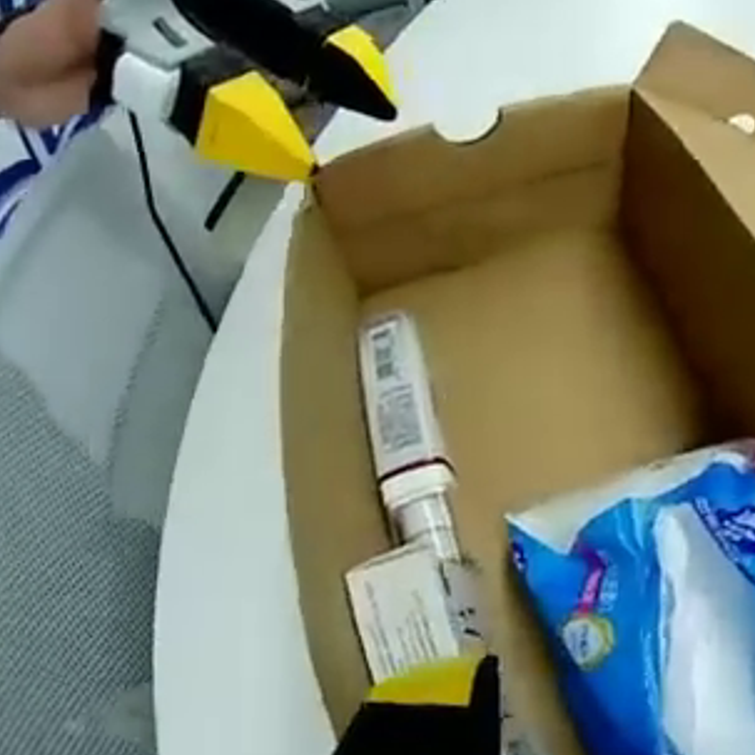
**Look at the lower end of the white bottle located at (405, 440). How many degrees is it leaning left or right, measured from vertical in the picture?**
12 deg right

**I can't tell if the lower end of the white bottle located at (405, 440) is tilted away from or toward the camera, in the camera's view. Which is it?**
Toward

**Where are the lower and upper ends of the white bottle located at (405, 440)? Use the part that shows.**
(436, 563) and (385, 315)

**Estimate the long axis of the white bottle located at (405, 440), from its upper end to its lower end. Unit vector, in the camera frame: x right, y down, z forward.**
(0.13, 0.82, -0.56)

